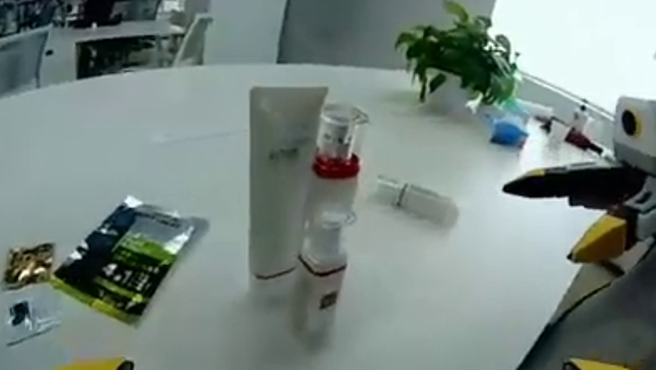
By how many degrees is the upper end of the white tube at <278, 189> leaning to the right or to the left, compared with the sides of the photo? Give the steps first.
Ends: upper <288, 84>; lower <272, 295>
Result: 4° to the right
